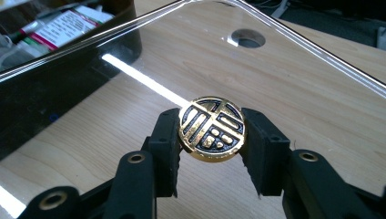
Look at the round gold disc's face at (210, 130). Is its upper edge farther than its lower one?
yes
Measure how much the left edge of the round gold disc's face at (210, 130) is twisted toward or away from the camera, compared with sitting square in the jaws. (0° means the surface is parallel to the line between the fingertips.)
4 degrees away
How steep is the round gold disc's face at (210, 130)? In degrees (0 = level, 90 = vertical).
7 degrees
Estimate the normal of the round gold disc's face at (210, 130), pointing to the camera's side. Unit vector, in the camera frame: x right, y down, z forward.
(-0.06, -0.54, -0.84)
